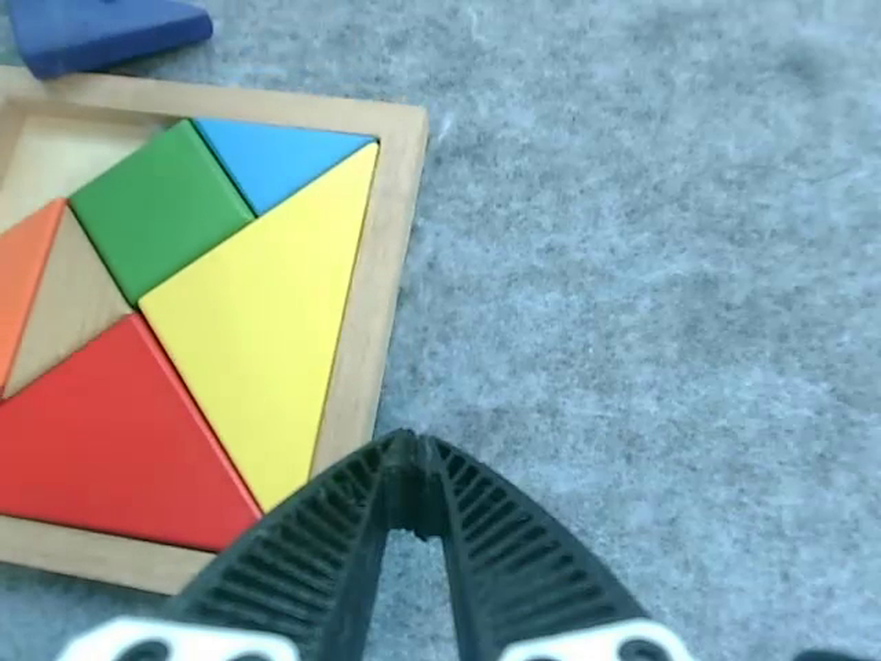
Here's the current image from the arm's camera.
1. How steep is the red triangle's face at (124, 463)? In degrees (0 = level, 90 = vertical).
1 degree
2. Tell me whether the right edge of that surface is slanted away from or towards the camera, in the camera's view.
towards the camera
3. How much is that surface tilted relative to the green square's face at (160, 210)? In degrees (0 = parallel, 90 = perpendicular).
3 degrees
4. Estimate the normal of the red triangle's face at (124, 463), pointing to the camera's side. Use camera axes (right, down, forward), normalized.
[-0.10, -0.21, -0.97]
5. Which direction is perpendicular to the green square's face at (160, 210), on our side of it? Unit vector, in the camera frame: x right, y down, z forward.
[-0.05, -0.22, -0.98]
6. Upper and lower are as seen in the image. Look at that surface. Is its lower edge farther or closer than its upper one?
closer
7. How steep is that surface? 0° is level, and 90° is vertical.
2 degrees
